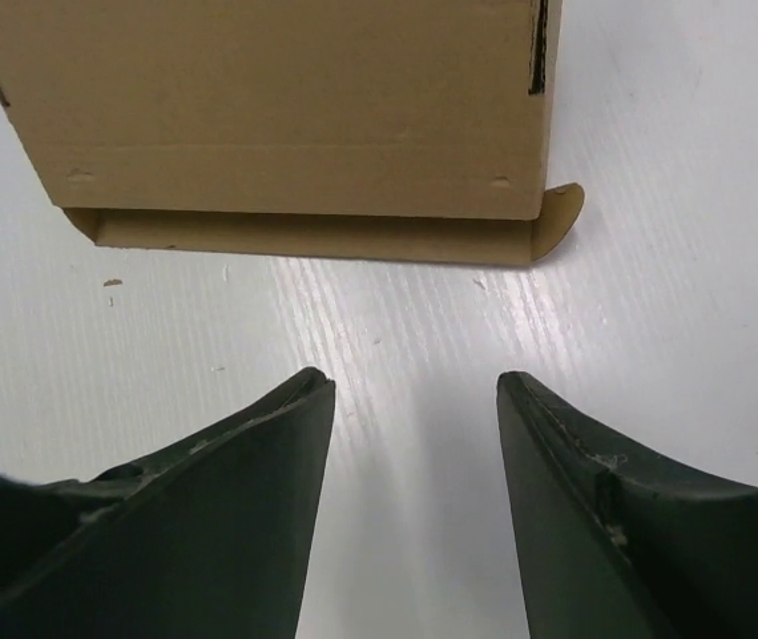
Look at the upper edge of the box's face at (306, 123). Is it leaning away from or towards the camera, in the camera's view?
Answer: Towards the camera
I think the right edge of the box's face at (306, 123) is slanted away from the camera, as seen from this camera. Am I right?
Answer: No
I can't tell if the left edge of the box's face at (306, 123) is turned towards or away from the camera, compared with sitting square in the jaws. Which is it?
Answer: Away from the camera
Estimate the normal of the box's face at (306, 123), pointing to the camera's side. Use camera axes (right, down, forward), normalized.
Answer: (-0.26, 0.58, -0.78)
